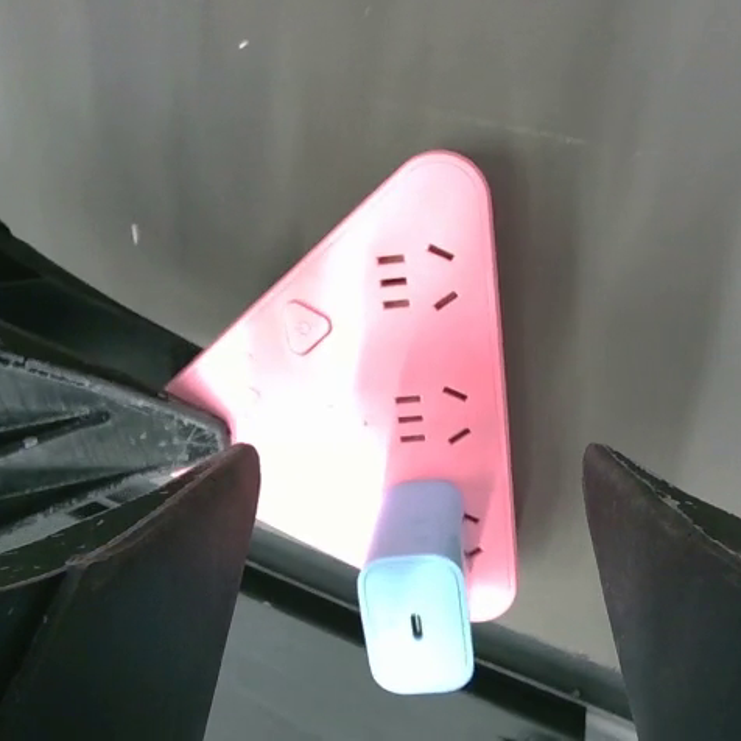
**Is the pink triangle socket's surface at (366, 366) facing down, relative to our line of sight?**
Yes.

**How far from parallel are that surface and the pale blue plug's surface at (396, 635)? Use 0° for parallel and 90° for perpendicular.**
2°.

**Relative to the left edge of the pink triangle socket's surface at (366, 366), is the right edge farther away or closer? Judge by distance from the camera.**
Closer.

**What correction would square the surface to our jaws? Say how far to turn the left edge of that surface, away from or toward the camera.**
Turn it 6° toward the camera.

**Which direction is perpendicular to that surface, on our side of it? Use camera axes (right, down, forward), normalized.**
x=-0.19, y=0.28, z=-0.94

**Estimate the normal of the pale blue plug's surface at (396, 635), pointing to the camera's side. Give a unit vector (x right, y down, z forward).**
x=-0.21, y=0.30, z=-0.93

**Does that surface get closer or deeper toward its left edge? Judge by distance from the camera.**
Deeper.

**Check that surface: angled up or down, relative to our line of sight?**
Down.

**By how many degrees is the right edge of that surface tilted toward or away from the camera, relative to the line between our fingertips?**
7° toward.

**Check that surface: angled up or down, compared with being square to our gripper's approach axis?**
Up.

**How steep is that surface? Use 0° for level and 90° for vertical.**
15°.

